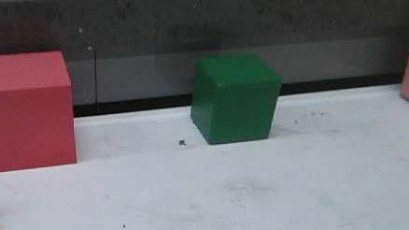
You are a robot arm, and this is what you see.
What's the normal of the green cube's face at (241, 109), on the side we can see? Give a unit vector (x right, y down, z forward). (0.31, 0.46, -0.84)
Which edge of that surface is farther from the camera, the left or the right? the right edge
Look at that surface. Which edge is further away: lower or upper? the lower edge
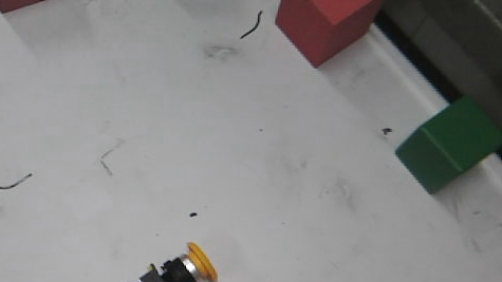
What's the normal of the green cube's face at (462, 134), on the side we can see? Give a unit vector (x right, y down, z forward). (0.09, -0.39, -0.92)
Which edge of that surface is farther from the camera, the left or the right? the right edge
